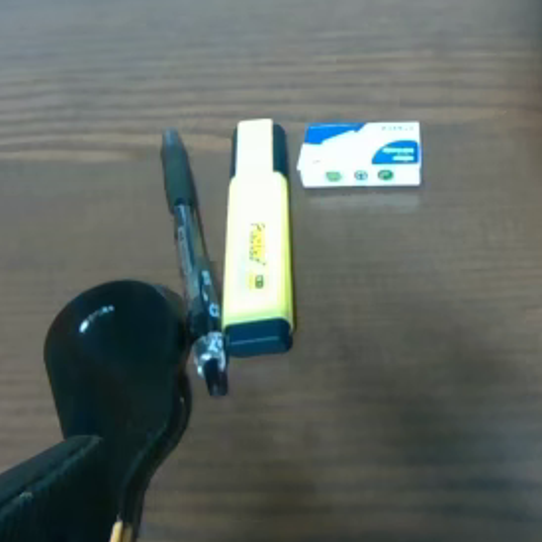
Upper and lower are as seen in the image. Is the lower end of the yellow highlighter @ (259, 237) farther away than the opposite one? No
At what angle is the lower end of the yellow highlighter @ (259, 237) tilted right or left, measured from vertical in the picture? 1° left
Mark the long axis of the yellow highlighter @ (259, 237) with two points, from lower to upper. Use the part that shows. (257, 354) and (263, 119)
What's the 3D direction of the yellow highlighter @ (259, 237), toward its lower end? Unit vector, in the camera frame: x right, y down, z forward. (-0.01, 0.81, -0.58)
